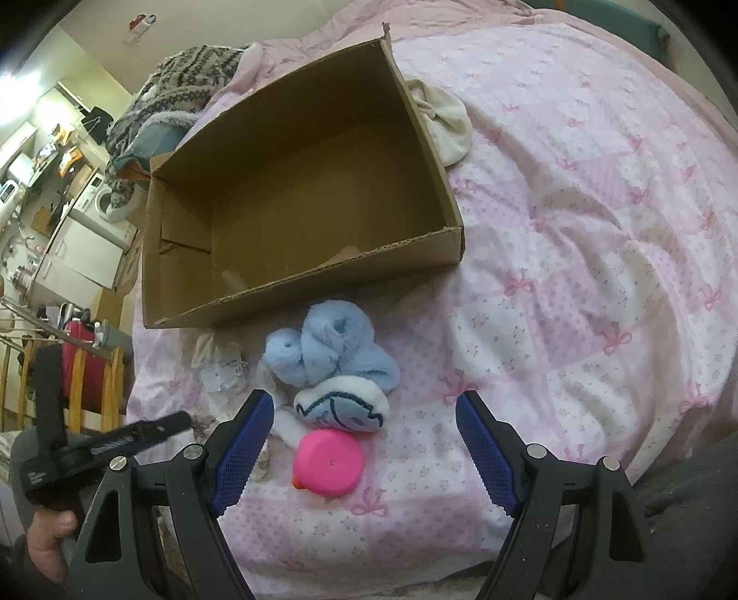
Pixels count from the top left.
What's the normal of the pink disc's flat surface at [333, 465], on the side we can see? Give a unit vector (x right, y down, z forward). (0.44, -0.47, -0.77)
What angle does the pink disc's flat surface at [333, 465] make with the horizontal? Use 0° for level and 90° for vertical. 46°.
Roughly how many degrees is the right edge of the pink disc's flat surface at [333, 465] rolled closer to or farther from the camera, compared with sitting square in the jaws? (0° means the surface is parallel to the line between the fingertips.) Farther by 25°.
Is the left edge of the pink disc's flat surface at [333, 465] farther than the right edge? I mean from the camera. No.
